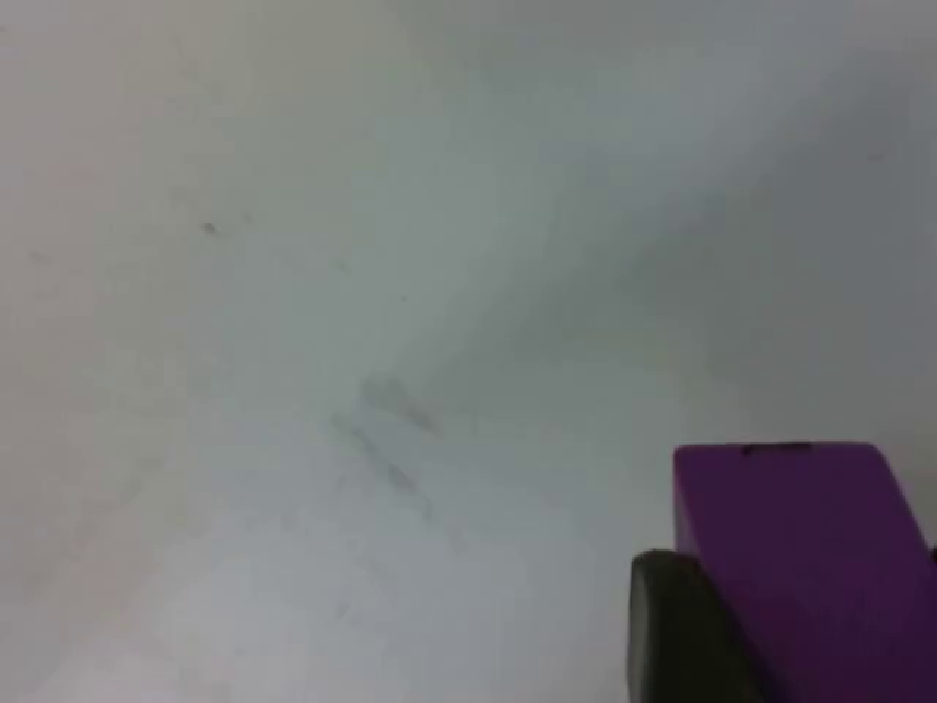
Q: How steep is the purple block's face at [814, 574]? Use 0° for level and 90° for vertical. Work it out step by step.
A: Normal (right, down, forward): (-0.01, -0.76, -0.65)
Up: (0.07, 0.09, -0.99)
Result: 55 deg
